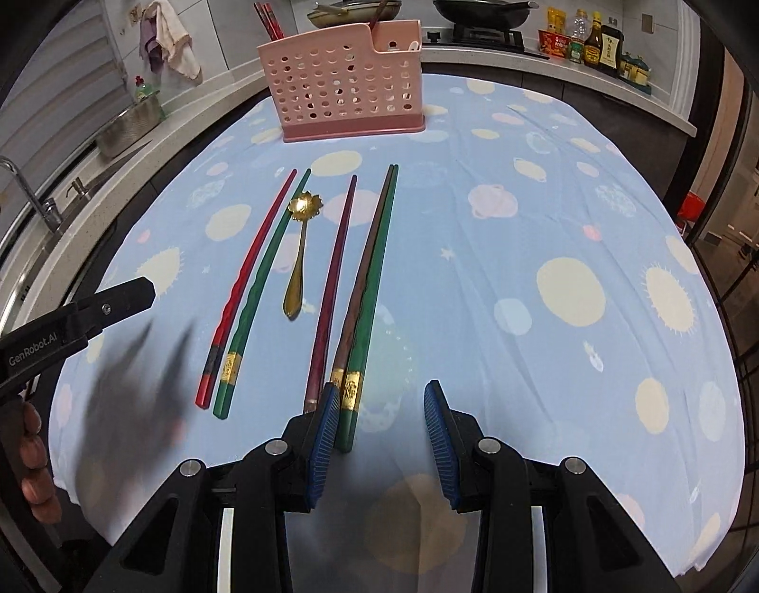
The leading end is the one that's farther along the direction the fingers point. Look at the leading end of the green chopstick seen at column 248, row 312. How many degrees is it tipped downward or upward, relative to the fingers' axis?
43 degrees up

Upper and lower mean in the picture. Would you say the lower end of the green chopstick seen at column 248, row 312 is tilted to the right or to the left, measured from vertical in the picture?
Left

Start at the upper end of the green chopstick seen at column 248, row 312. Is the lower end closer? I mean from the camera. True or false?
True

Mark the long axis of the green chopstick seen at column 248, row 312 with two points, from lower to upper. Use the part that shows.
column 219, row 418 and column 290, row 209

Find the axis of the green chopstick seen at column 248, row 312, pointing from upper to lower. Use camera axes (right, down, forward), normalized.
(-0.07, 0.81, -0.59)

